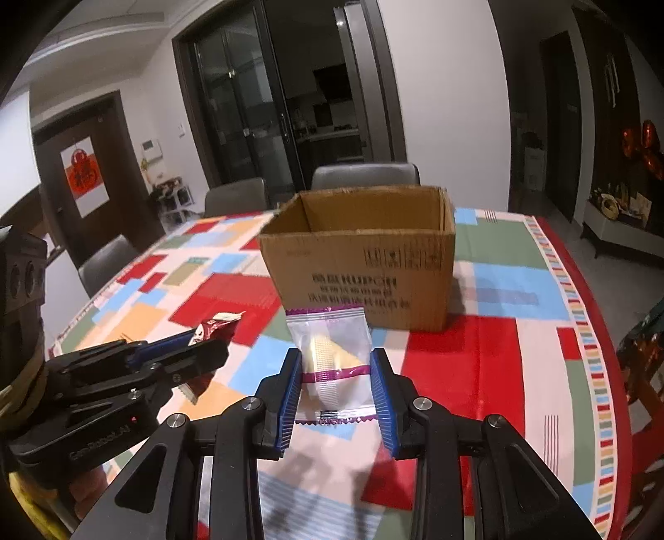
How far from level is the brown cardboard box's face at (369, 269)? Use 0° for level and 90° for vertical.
88 deg
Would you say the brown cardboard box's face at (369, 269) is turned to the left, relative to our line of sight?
yes
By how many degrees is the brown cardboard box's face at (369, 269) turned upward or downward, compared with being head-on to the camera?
down by 38 deg
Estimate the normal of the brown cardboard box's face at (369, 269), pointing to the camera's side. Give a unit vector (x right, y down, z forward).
x=-0.30, y=0.61, z=-0.74
